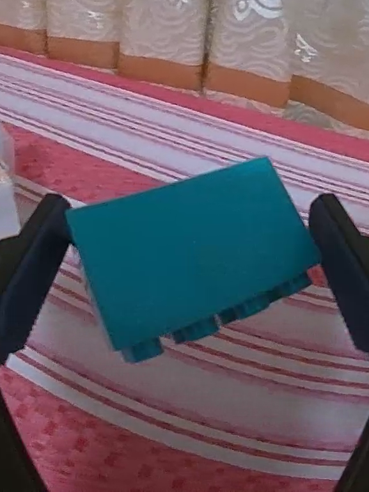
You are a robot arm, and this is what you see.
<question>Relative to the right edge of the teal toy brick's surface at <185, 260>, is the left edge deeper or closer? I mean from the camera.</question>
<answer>Closer.</answer>
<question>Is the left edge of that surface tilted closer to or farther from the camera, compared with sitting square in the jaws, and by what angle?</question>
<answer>Closer by 11 degrees.</answer>
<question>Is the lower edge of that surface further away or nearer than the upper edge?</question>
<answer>Nearer.</answer>
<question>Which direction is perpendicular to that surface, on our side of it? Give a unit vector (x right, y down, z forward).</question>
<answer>(0.19, -0.26, -0.95)</answer>
